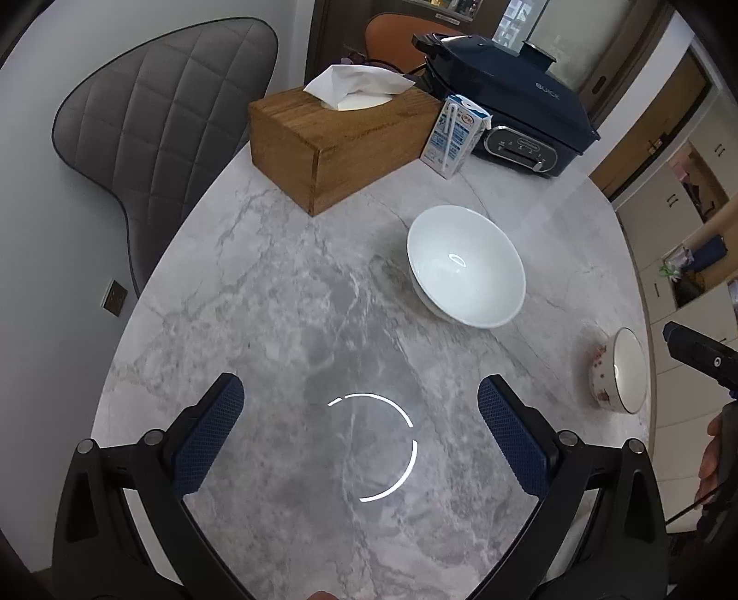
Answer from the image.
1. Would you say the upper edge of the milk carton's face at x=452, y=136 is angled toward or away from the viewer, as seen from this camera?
Toward
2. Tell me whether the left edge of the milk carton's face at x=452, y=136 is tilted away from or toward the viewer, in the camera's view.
Away
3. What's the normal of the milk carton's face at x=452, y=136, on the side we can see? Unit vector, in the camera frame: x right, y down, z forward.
[-0.71, 0.56, -0.43]
